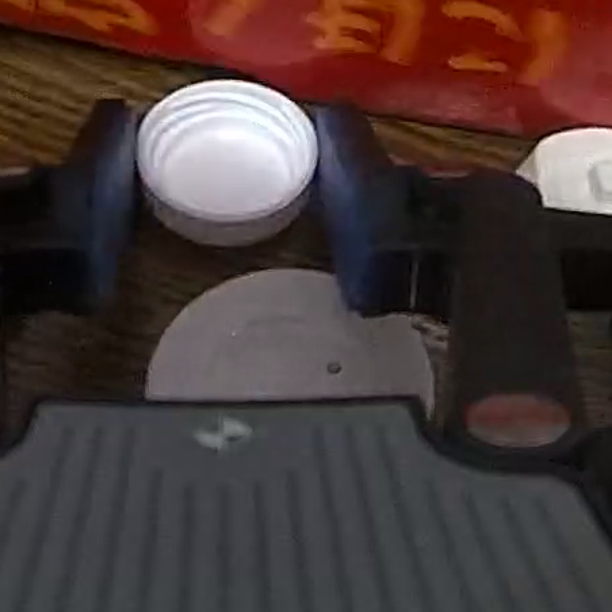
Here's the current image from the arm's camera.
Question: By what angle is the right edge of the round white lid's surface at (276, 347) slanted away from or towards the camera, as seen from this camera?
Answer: 2 degrees away

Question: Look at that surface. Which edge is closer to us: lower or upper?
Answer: lower

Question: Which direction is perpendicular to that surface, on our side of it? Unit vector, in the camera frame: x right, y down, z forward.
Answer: x=0.05, y=-0.47, z=-0.88

